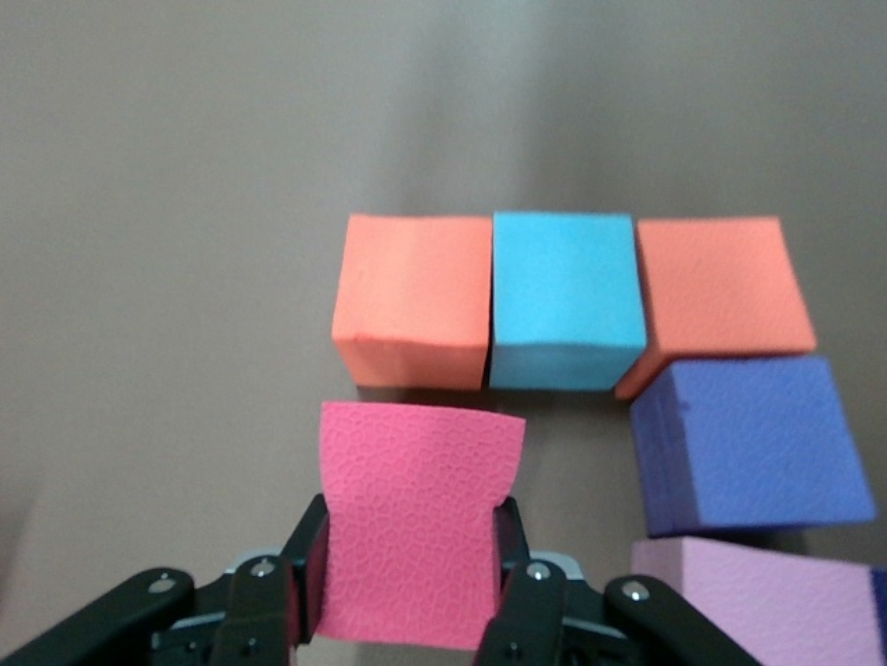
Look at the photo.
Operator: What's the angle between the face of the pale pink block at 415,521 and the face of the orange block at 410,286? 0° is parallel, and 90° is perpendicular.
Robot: 3°.
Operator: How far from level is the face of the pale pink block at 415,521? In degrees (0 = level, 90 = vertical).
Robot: 4°.
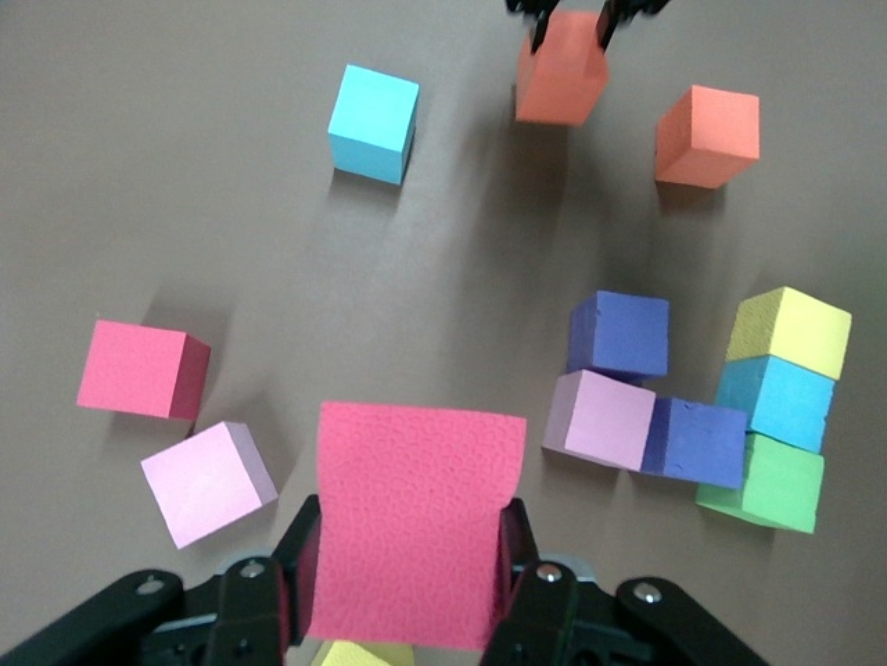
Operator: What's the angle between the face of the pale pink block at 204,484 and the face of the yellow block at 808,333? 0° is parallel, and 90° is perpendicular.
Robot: 2°.
